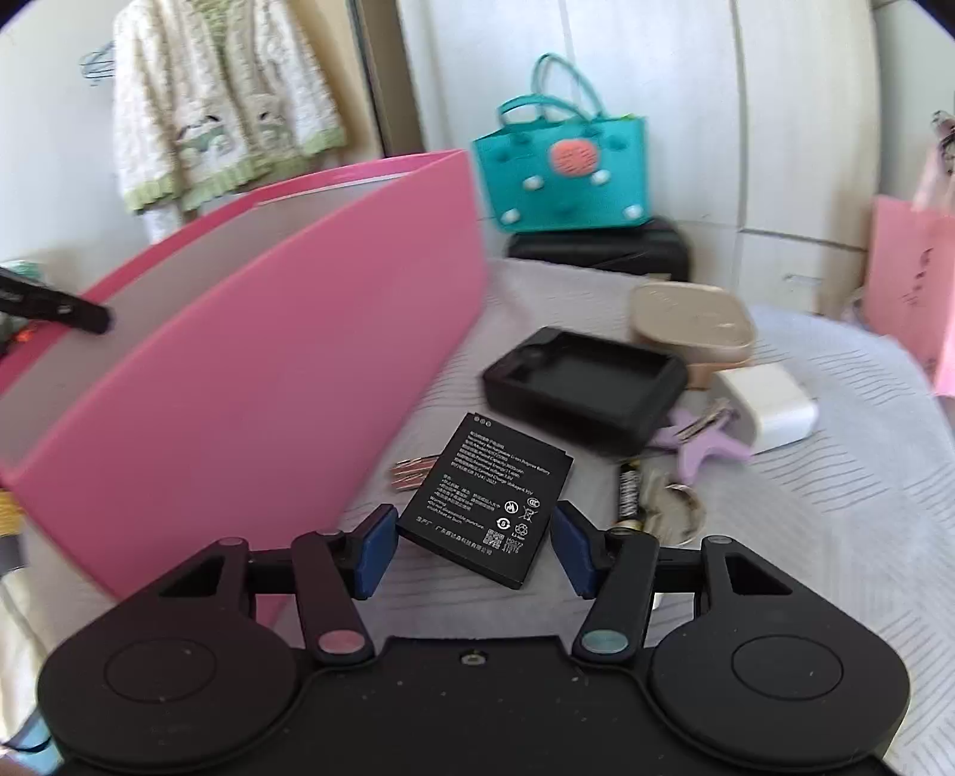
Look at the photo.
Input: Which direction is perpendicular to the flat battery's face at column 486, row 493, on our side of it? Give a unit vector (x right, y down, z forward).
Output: (0.14, -0.52, -0.84)
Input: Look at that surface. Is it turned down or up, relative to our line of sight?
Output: Up.
